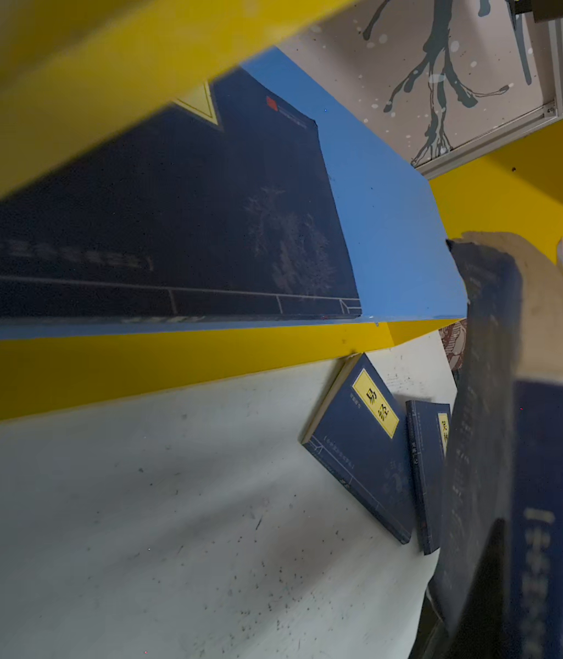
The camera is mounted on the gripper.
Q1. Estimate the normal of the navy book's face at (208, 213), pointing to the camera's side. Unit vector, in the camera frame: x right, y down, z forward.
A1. (0.71, -0.26, -0.65)

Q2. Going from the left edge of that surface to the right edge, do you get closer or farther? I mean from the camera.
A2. Farther

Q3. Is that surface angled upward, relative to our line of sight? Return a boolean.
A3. True

